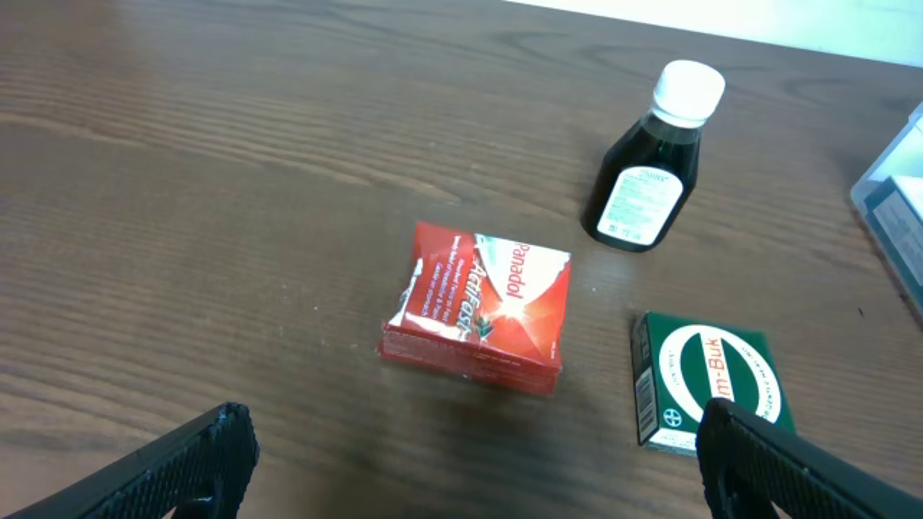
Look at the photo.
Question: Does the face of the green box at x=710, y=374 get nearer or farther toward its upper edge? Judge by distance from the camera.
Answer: farther

